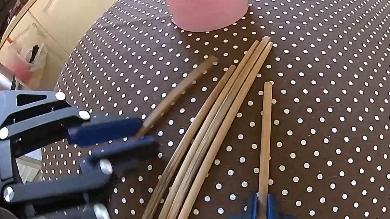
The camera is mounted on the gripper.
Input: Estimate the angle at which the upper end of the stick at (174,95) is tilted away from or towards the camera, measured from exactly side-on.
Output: 6° away
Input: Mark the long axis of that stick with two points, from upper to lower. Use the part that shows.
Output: (215,56) and (138,137)
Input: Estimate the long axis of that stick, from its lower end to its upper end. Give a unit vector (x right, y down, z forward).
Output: x=0.68, y=-0.72, z=0.12
